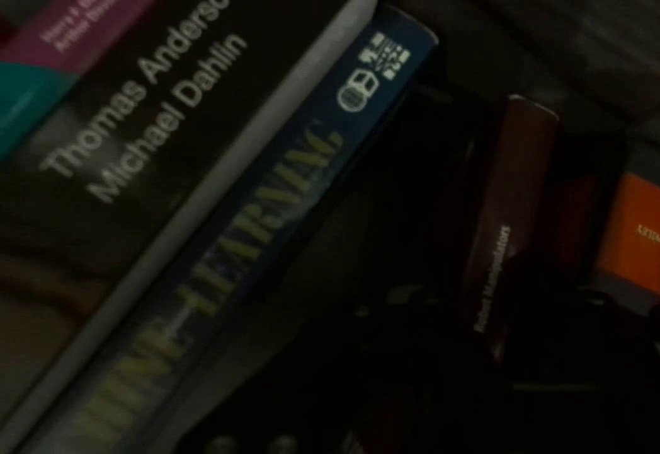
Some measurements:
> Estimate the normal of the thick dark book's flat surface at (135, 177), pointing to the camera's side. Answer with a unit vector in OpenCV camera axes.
x=0.09, y=-0.11, z=-0.99
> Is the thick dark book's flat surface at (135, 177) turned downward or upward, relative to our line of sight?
Up
